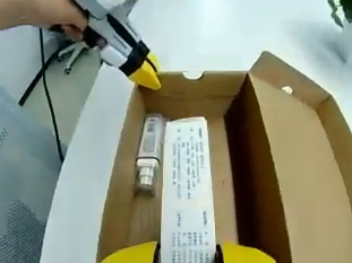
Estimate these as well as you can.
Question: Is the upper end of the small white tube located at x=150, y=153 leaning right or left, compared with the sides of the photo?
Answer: Right

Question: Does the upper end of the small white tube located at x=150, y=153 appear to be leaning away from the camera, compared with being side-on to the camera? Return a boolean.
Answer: True

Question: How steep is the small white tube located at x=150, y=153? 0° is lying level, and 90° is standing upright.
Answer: 3°

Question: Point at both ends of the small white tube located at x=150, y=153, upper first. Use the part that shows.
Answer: x=157, y=114 and x=143, y=192

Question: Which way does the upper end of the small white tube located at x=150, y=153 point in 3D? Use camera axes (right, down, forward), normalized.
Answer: (0.09, -0.78, 0.62)

